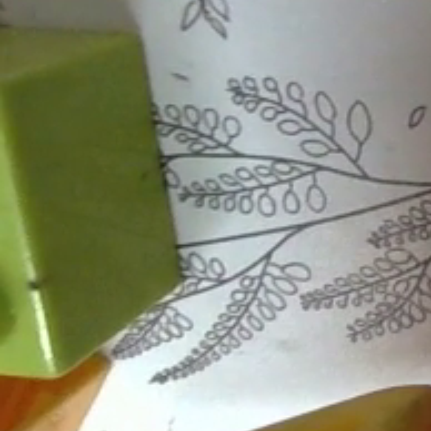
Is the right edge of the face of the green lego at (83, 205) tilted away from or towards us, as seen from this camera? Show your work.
Normal (right, down, forward): x=0.74, y=0.19, z=-0.65
Result: away

